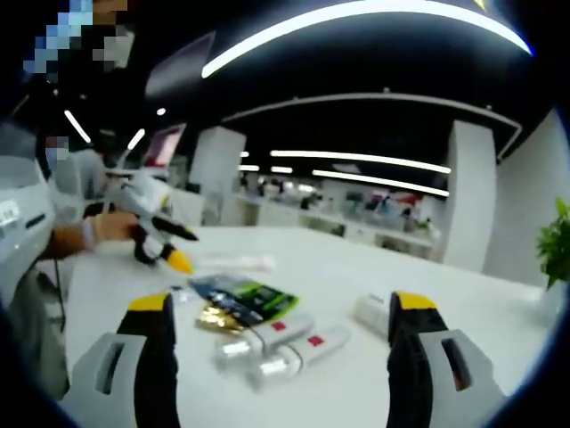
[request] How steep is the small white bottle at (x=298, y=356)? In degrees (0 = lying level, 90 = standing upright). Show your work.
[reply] Ends: right (x=346, y=328); left (x=247, y=378)
Axis, left to right (right, down, forward): x=0.81, y=-0.02, z=0.58
Up: x=0.18, y=-0.98, z=-0.08
Result: 7°
